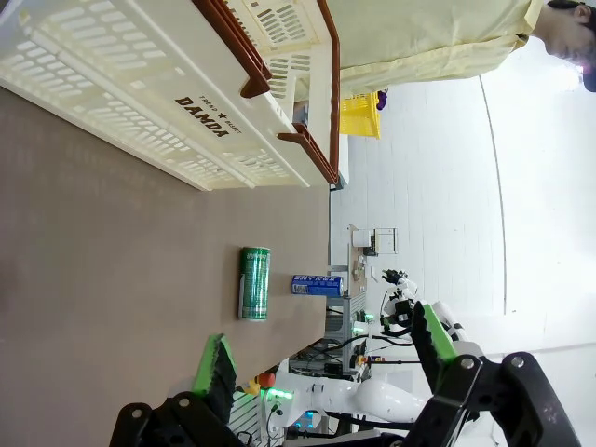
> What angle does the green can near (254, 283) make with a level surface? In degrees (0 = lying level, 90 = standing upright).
1°
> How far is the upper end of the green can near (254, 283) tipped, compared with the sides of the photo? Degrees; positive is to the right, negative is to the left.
3
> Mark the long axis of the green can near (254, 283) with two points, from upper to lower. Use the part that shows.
(257, 247) and (252, 320)
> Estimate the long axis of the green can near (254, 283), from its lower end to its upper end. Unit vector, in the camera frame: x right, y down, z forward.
(0.06, -0.99, 0.15)
